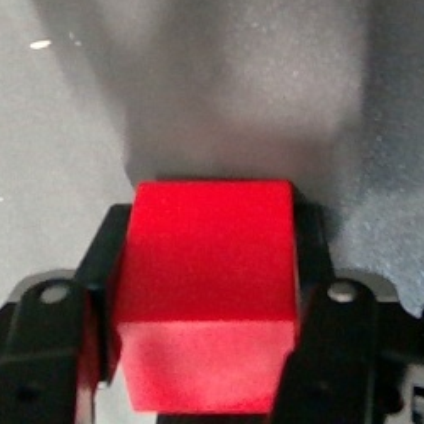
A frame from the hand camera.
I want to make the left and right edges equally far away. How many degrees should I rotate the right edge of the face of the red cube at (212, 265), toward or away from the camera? Turn it 4° away from the camera
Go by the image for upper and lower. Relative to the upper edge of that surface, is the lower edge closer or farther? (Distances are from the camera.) Closer
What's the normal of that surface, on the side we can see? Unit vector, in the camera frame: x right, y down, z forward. [-0.06, -0.62, -0.78]
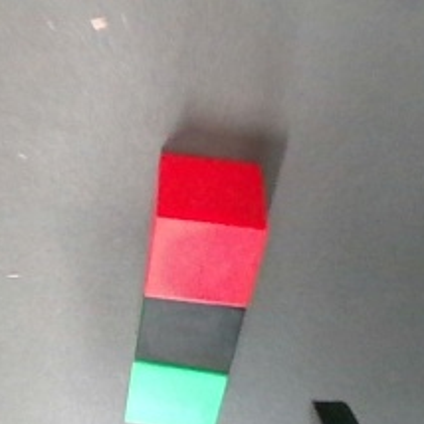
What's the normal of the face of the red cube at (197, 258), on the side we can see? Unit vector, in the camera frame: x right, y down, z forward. [-0.01, 0.66, -0.75]
